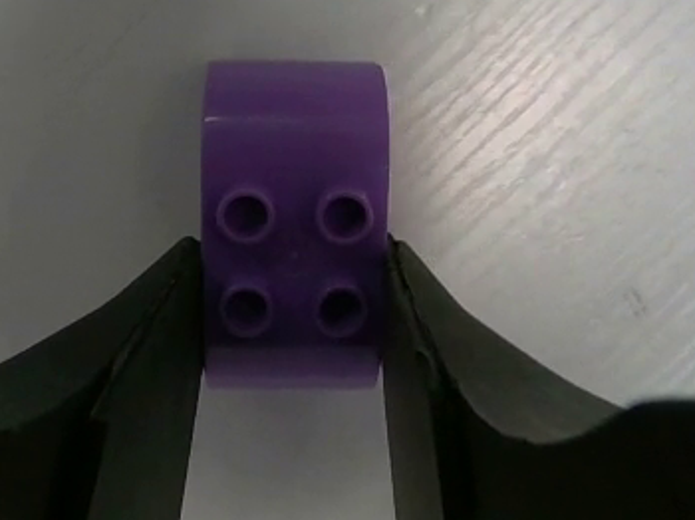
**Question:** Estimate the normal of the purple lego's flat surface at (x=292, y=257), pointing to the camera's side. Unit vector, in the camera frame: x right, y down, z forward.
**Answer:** x=0.06, y=0.33, z=-0.94

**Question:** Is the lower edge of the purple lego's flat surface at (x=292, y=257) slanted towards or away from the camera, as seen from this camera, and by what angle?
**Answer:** 19 degrees away from the camera.

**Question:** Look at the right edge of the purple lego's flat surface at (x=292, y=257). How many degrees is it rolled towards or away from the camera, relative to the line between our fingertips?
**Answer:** 2 degrees away from the camera.

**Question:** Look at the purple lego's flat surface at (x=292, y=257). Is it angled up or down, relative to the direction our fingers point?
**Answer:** Up.

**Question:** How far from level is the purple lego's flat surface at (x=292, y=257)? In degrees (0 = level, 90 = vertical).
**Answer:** 2 degrees.

